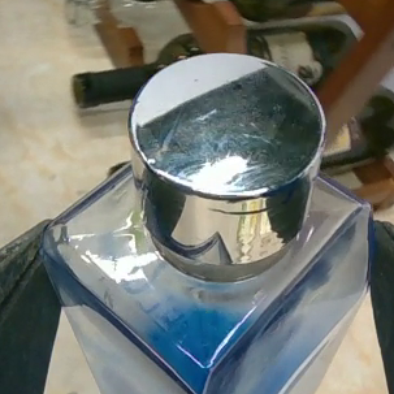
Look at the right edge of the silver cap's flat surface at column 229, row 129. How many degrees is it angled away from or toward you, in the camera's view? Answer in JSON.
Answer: {"direction": "away", "degrees": 3}
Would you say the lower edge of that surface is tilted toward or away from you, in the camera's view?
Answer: toward
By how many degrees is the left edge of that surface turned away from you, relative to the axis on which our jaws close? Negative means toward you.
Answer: -2
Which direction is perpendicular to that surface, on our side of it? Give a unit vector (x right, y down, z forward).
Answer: x=0.00, y=-0.53, z=-0.85
